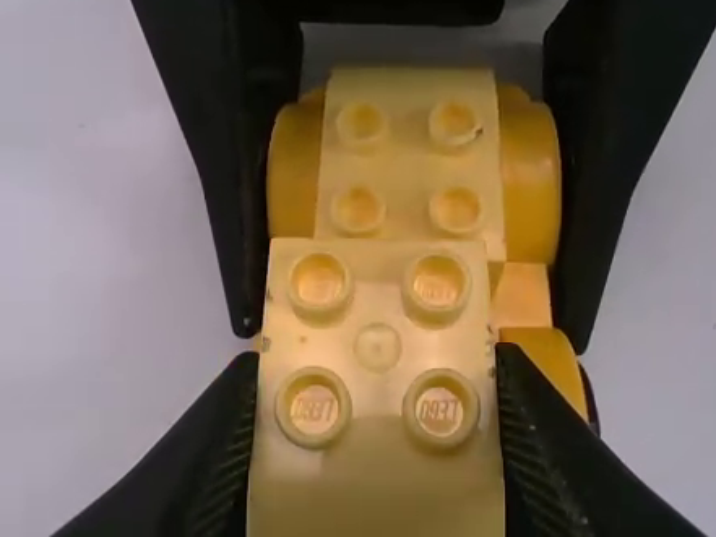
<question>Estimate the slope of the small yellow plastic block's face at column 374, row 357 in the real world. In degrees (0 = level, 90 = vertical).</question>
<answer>3 degrees</answer>
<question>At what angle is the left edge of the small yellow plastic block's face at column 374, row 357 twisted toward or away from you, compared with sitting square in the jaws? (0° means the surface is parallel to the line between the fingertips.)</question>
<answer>0 degrees</answer>
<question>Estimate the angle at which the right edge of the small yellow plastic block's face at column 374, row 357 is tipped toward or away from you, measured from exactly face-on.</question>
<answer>1 degree toward</answer>
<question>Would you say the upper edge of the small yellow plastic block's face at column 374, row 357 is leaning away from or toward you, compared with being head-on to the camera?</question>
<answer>Away</answer>
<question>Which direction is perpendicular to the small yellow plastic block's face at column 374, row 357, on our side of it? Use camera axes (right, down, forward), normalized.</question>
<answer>x=-0.03, y=-0.31, z=-0.95</answer>
